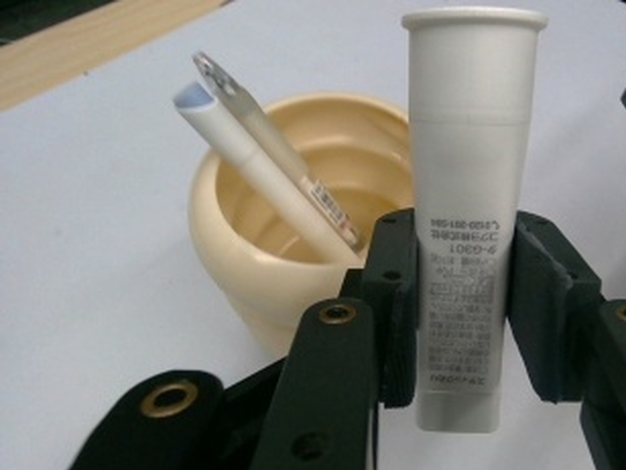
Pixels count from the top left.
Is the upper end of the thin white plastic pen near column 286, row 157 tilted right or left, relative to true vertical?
Left.
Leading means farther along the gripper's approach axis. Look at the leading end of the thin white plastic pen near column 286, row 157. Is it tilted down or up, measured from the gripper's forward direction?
Down.
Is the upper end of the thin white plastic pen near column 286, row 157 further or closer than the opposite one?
Closer.
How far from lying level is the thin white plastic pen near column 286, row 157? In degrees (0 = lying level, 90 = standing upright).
51°.
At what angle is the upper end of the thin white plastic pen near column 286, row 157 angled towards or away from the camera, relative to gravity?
Away from the camera by 30°.
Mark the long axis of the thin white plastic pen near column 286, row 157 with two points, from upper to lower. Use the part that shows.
column 196, row 53 and column 362, row 245
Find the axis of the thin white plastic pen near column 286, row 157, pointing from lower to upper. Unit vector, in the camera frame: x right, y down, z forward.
(-0.62, -0.68, -0.40)
